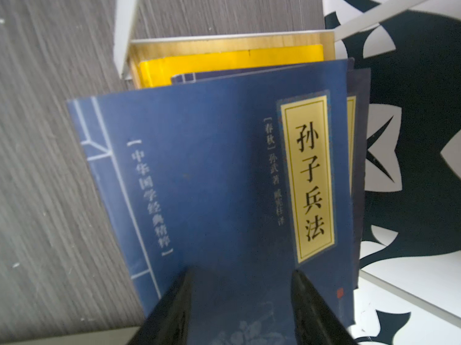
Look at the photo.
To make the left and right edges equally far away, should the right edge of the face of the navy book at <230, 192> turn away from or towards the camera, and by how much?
Turn it towards the camera by 23 deg

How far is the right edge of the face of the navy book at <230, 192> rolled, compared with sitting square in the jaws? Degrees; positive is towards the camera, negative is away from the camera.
-25

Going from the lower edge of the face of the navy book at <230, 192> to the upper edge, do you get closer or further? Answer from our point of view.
Closer

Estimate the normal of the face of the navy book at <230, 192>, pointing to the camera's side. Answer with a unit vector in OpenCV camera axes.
[0.38, 0.17, -0.91]

